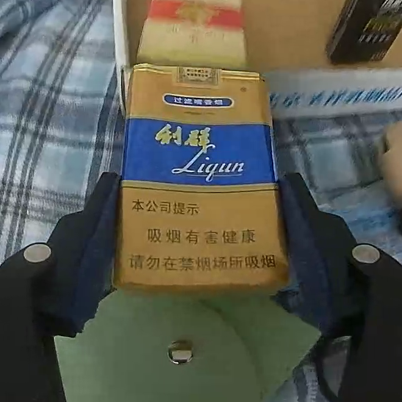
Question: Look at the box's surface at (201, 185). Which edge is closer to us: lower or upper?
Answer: Lower.

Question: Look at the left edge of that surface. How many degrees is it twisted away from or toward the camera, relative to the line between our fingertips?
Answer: Toward by 7 deg.

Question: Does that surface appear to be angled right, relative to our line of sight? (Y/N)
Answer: Y

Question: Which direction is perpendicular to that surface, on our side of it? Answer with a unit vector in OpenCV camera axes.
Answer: x=0.14, y=-0.40, z=-0.91

